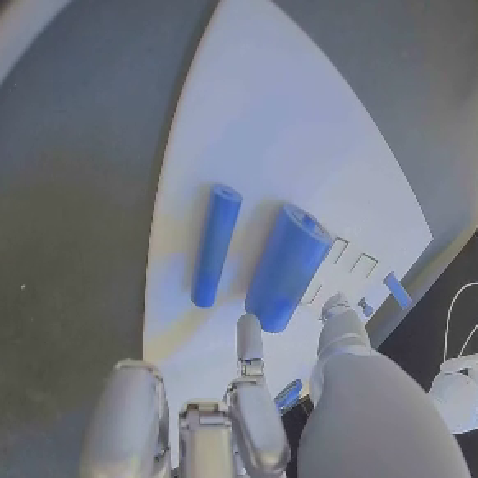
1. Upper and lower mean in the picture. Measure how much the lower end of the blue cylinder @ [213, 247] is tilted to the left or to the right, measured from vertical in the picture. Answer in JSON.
{"direction": "left", "degrees": 14}
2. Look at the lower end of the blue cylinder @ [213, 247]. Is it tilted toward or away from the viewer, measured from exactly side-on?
away
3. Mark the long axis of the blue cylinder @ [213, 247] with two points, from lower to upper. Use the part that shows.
[200, 306] and [230, 187]
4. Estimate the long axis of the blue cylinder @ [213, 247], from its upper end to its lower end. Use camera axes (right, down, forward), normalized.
x=-0.32, y=0.85, z=0.42
